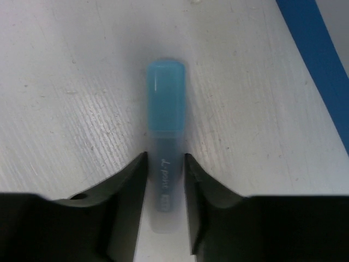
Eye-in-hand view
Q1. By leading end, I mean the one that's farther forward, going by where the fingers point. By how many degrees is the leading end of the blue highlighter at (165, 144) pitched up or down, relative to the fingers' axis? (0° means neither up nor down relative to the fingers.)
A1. 53 degrees up

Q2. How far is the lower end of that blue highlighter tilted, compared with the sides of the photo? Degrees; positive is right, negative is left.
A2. 0

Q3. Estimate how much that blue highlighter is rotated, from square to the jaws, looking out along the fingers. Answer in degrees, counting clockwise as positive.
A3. 0

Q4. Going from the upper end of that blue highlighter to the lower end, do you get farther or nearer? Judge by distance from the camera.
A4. Farther

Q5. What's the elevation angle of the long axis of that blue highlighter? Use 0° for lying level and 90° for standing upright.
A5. 1 degree

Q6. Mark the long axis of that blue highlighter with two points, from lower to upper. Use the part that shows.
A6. (165, 232) and (164, 60)

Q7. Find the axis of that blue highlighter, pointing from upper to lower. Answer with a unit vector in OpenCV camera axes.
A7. [-0.01, 0.97, 0.23]

